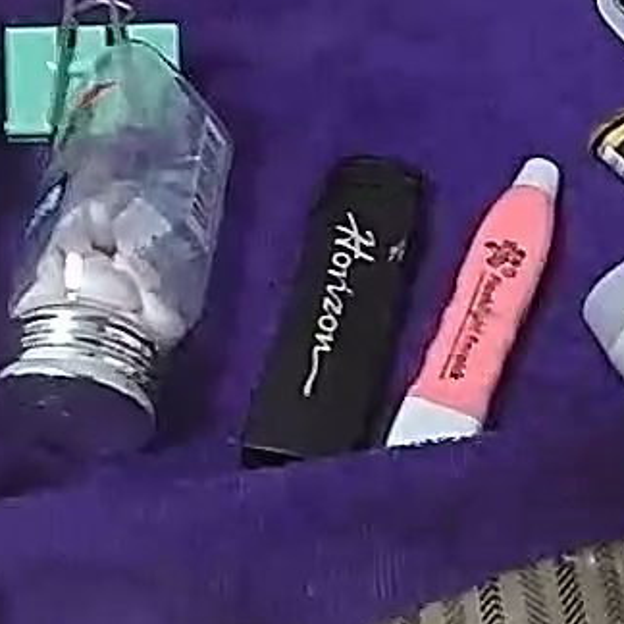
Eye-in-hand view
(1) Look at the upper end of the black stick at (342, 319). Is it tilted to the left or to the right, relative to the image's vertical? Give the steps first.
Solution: Ends: upper (385, 158); lower (299, 481)
Result: right
